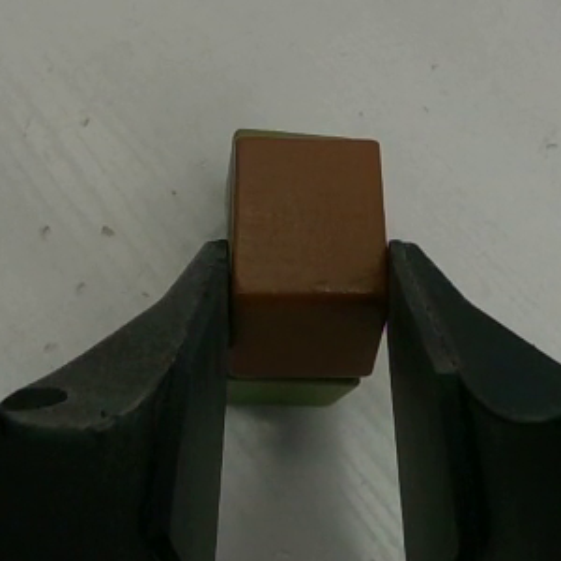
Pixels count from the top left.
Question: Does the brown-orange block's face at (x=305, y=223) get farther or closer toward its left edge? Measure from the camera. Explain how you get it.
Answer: Normal (right, down, forward): [0.12, -0.40, -0.91]
Result: Closer.

